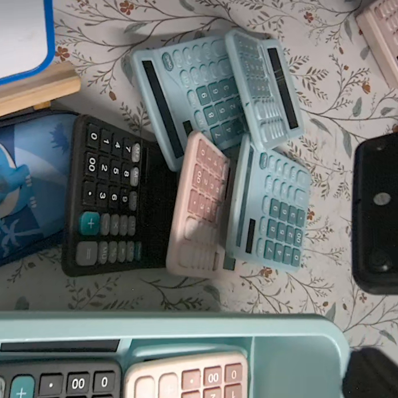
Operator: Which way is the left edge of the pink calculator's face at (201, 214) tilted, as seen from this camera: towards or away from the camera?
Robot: Towards.
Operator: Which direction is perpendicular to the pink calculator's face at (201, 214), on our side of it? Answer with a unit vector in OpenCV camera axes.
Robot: x=0.91, y=0.11, z=-0.40
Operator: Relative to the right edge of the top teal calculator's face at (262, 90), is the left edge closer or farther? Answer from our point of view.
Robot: Closer.
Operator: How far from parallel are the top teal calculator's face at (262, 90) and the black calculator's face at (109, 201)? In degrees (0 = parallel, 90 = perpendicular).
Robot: 13°.
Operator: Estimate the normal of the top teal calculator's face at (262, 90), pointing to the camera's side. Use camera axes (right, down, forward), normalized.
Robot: x=0.86, y=-0.20, z=-0.46
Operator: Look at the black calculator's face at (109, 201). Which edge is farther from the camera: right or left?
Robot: Right.
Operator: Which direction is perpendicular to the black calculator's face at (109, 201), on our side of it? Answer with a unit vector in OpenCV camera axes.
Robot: x=0.92, y=0.00, z=-0.39
